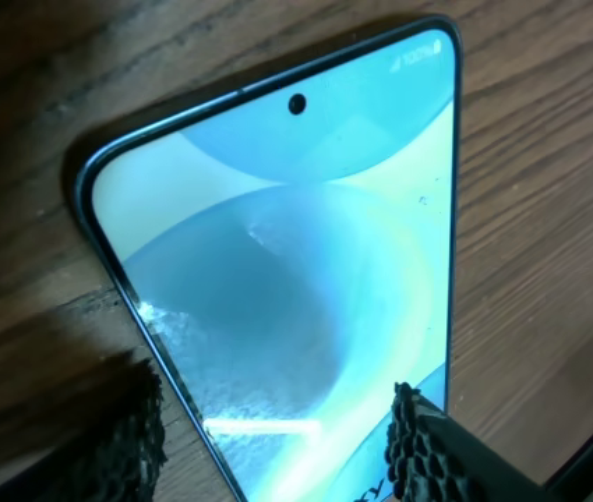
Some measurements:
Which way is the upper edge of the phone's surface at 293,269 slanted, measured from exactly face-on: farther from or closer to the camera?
Closer
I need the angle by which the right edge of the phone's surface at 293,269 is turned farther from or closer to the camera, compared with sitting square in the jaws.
31 degrees farther
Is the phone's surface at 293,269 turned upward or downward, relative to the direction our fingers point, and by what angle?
2 degrees down
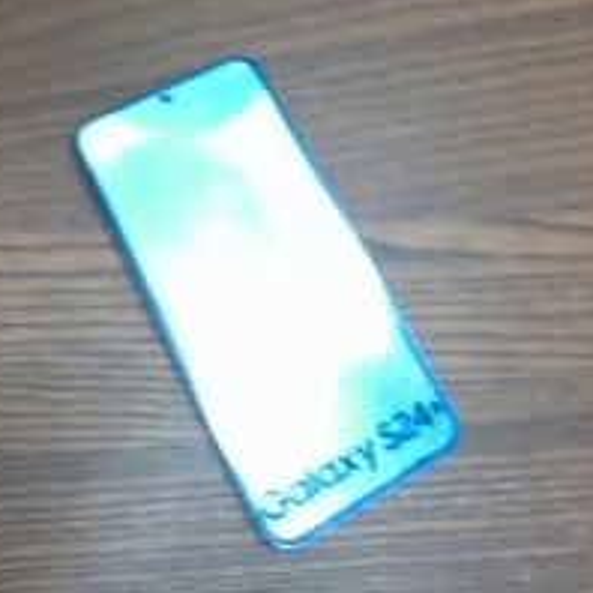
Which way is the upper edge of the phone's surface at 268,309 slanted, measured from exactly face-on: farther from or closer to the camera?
Farther
